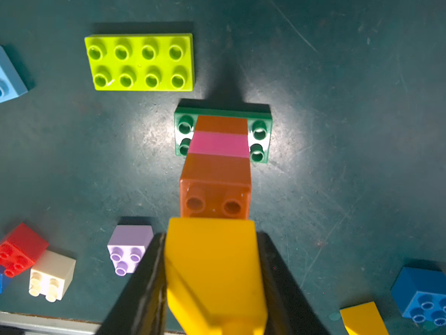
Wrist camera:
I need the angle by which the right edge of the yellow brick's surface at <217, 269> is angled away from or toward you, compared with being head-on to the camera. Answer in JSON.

{"direction": "away", "degrees": 1}

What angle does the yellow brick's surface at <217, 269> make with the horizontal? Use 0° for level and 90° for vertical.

79°

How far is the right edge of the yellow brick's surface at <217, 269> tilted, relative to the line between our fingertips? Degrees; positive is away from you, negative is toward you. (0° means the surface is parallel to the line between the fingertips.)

-1

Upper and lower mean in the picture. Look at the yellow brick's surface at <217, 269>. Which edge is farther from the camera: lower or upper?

upper

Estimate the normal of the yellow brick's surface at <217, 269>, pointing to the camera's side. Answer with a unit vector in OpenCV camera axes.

x=0.03, y=-0.68, z=-0.74

